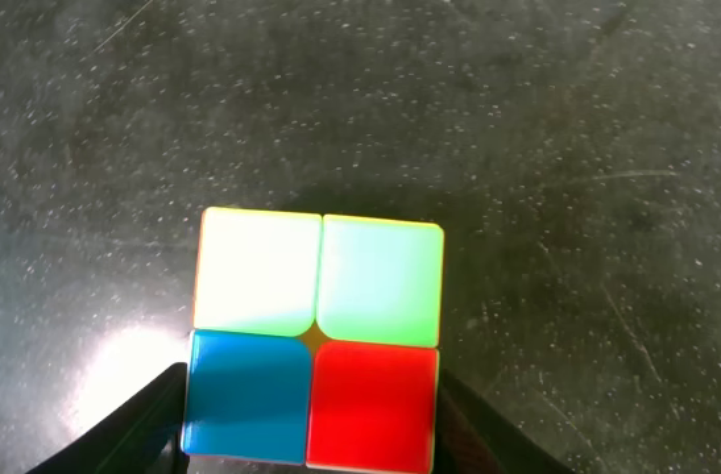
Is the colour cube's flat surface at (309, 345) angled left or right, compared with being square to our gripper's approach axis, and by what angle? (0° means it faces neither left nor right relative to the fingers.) 1 degree left.
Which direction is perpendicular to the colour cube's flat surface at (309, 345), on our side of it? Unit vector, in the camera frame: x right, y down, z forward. [0.09, -0.13, -0.99]
